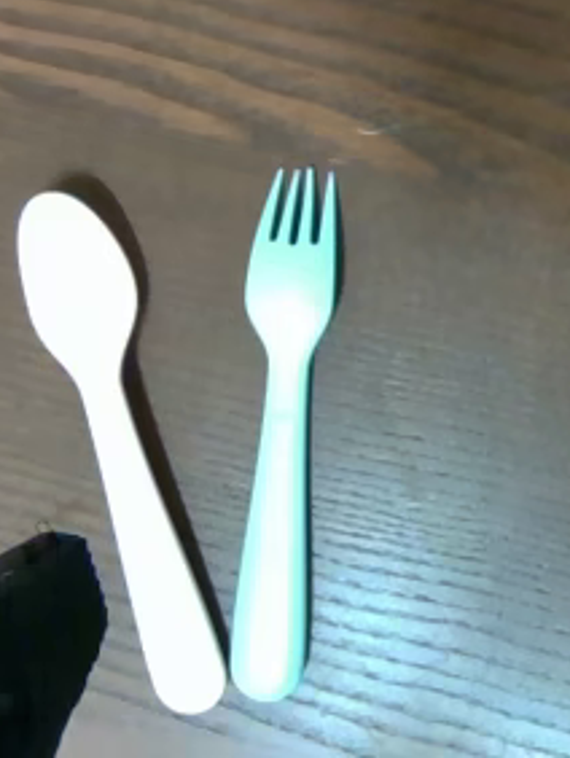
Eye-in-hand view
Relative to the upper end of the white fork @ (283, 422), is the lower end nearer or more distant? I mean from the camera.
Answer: More distant
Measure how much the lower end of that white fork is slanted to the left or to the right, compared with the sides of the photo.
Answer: 4 deg to the left
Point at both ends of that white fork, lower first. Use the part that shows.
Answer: (266, 700) and (300, 169)
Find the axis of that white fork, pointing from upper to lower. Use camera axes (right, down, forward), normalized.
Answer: (-0.05, 0.98, 0.17)
